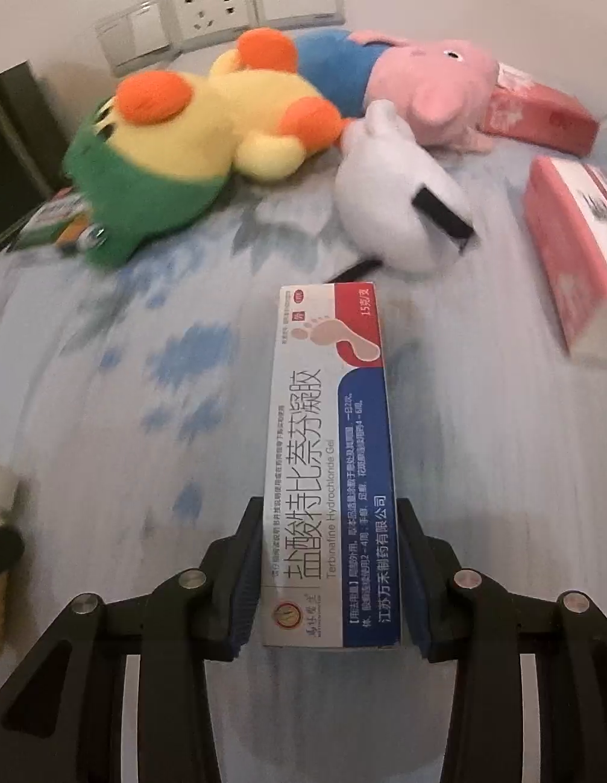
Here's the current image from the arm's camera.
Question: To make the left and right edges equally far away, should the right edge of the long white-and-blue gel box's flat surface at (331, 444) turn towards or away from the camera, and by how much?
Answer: turn it 5° away from the camera

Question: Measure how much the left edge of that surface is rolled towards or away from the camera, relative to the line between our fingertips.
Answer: 5° away from the camera

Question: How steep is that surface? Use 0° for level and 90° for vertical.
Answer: 2°

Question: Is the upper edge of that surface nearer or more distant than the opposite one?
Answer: more distant

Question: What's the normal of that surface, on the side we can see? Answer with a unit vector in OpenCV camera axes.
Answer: [-0.15, -0.47, -0.87]

